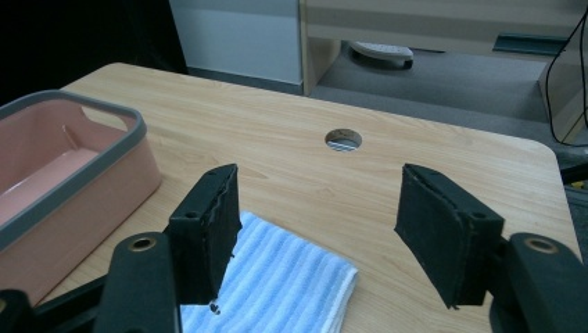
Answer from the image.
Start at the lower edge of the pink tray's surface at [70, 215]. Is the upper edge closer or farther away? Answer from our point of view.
closer
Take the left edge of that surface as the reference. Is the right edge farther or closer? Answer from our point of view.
farther
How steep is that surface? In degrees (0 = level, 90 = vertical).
85°
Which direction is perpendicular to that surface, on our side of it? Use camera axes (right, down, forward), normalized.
(0.91, 0.31, -0.27)
